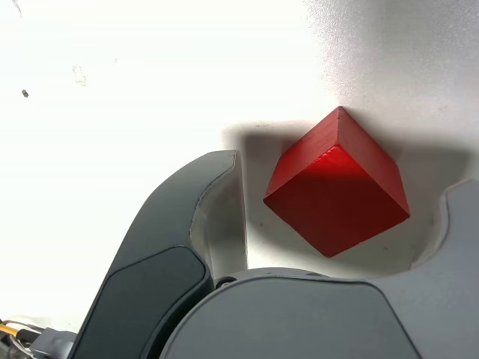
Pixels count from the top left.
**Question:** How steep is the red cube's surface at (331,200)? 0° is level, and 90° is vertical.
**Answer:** 1 degree

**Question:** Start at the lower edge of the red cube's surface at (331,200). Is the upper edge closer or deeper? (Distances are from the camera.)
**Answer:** closer

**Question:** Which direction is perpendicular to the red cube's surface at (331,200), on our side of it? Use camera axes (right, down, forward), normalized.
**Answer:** x=-0.29, y=0.50, z=-0.82

